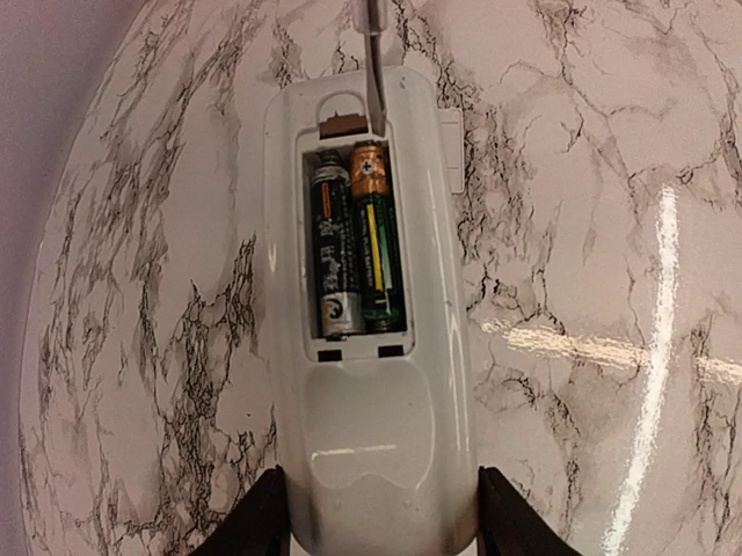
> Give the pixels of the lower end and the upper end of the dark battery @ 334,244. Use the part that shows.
342,338 and 327,150
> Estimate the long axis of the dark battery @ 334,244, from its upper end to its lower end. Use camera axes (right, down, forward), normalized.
x=0.10, y=0.97, z=-0.20
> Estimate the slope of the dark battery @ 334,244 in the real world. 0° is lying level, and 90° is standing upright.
1°
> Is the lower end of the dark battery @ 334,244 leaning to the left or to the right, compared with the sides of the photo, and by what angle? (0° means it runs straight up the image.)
To the right by 5°
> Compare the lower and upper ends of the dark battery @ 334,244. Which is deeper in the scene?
The upper end
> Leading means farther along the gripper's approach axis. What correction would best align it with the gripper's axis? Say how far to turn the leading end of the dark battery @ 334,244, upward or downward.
Turn it downward by 56°
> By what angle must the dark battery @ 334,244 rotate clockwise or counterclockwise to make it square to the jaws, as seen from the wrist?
Turn it clockwise by 6°
